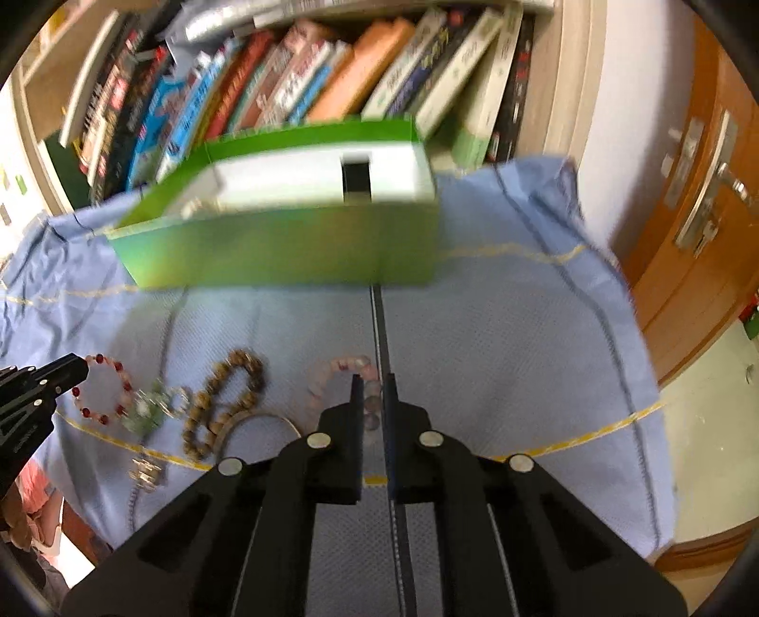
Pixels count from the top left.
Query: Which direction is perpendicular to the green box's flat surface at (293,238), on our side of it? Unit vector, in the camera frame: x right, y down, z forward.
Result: [-0.03, 0.79, -0.62]
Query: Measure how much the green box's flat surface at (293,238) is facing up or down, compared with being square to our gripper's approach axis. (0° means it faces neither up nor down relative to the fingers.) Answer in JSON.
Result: {"direction": "down", "degrees": 37}
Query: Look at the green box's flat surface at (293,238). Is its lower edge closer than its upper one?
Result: No
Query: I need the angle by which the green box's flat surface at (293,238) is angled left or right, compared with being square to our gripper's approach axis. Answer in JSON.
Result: {"direction": "left", "degrees": 2}
